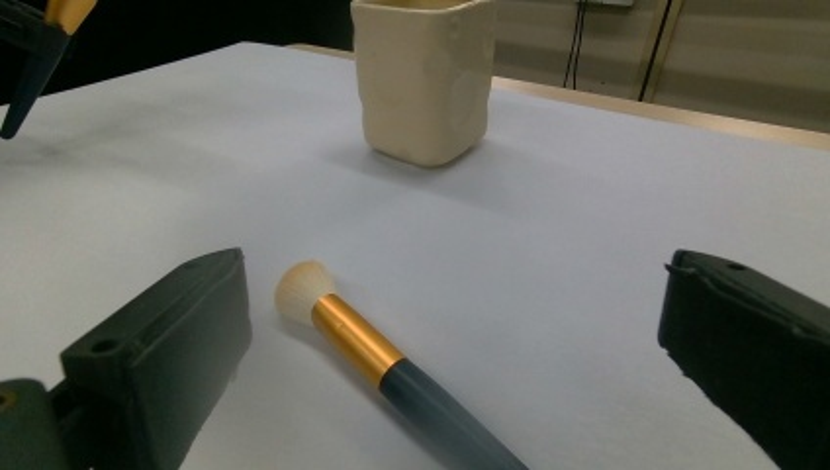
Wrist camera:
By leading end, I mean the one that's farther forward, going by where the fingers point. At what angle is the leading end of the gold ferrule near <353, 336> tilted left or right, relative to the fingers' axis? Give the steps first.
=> Ends: left <317, 301>; right <390, 371>
Axis, right to left (right, down, forward): (-0.70, -0.48, 0.53)
Fingers: (-0.01, -0.31, 0.95)
Result: left by 47 degrees
